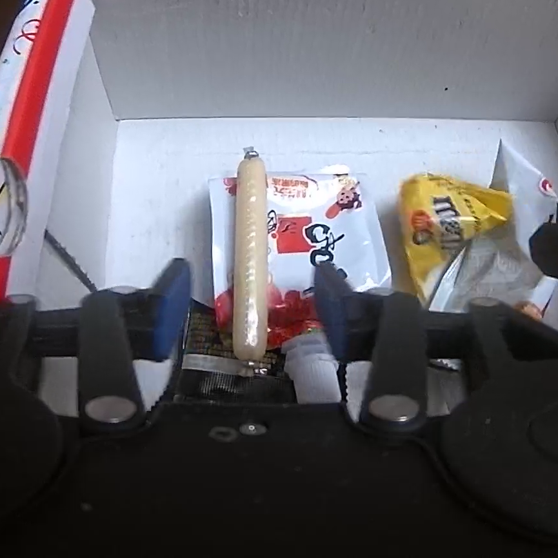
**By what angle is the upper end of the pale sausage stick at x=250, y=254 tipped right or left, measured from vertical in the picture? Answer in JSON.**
{"direction": "none", "degrees": 0}

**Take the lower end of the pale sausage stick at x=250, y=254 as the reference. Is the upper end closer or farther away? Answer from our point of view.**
farther away

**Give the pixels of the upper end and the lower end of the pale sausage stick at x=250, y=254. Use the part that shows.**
x=251, y=148 and x=250, y=360

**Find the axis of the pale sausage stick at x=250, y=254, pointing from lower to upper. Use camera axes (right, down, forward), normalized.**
[-0.01, -0.98, 0.21]

